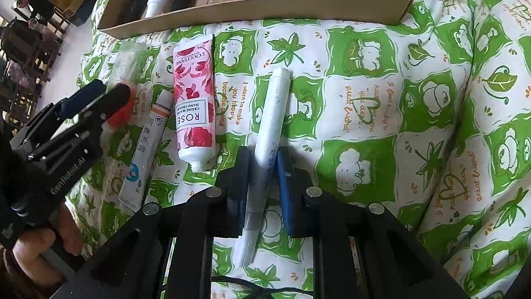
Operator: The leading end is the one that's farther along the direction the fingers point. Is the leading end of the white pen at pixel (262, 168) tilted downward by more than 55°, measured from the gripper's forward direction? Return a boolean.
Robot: False
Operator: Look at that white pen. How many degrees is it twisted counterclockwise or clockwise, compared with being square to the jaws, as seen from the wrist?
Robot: 11° clockwise.
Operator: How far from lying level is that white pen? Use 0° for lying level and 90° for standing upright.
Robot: 3°.
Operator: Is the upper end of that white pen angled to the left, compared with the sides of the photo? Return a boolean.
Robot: False
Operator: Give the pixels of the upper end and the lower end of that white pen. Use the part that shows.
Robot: (280, 66) and (242, 268)
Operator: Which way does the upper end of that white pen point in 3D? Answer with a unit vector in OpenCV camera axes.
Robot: (0.18, -0.98, -0.01)
